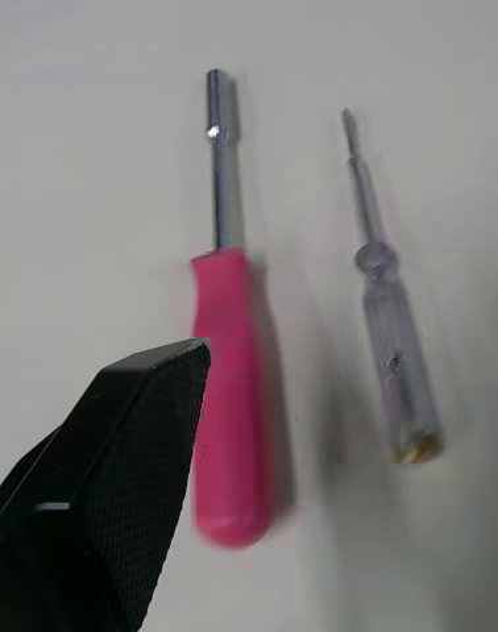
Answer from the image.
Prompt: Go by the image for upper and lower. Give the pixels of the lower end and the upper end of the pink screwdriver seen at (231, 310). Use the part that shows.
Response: (247, 546) and (216, 70)

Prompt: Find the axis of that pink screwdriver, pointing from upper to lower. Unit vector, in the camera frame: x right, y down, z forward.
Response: [0.07, 0.86, -0.51]

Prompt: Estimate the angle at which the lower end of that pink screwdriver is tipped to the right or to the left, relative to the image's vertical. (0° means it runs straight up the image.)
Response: right by 4°

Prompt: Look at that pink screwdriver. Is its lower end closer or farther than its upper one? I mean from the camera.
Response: closer

